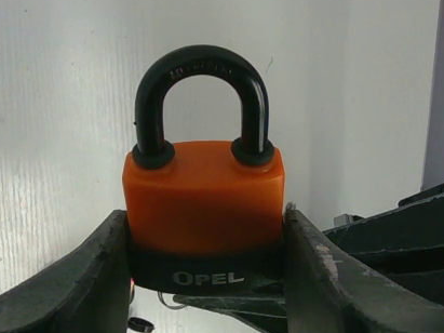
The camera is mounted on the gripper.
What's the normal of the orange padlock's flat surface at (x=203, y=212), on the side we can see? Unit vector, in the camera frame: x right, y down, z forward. [0.02, 0.46, -0.89]
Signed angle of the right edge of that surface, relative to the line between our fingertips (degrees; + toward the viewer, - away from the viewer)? 0
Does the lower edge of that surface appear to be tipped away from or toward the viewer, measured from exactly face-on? Away.
